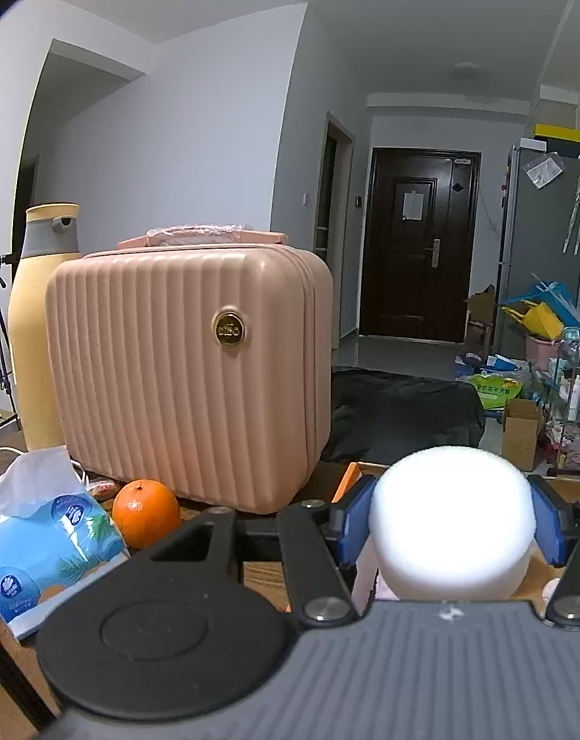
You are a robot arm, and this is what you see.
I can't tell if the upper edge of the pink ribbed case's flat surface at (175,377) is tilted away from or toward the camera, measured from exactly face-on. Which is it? toward the camera
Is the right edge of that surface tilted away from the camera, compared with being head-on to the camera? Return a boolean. false
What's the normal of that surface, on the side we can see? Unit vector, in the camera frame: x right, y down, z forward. [-0.35, 0.27, -0.90]
